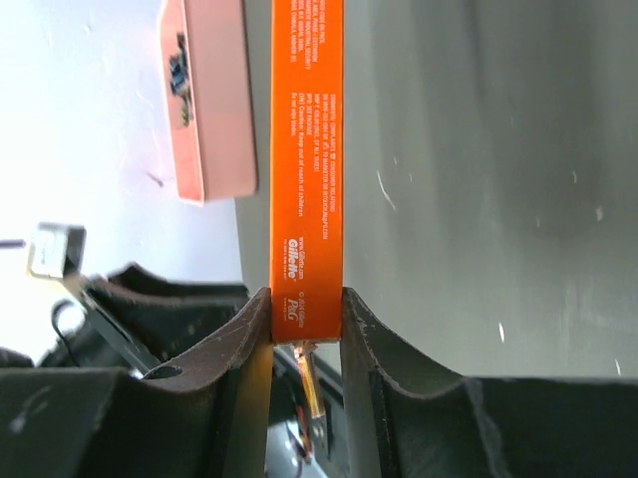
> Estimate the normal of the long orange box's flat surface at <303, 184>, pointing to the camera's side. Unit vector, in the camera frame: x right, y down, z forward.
x=0.05, y=-0.01, z=-1.00
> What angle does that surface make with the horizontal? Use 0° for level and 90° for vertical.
65°.
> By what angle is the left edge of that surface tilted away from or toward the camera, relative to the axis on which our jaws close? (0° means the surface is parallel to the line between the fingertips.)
Toward the camera by 2°.
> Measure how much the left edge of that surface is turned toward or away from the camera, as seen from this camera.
0°.
